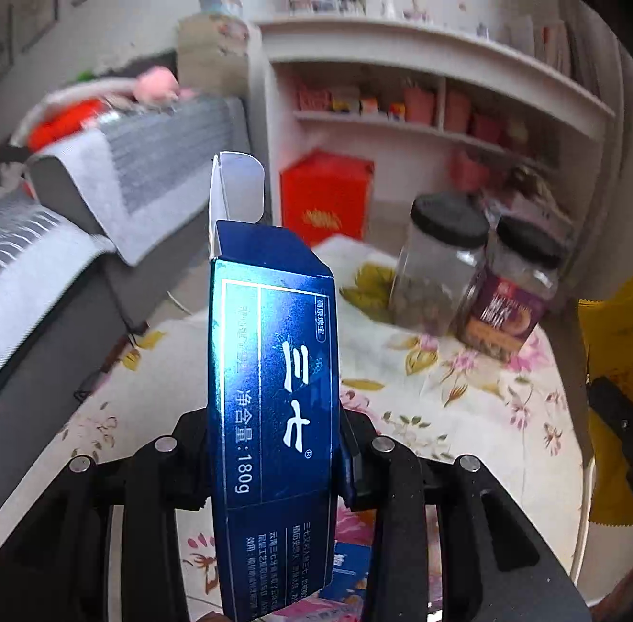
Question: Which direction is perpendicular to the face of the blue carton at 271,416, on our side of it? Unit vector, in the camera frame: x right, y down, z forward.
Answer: [0.58, -0.18, -0.80]

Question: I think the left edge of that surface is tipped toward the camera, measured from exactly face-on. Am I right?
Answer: yes

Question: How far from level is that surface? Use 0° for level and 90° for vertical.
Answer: 45°

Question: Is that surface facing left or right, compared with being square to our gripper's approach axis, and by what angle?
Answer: right by 29°

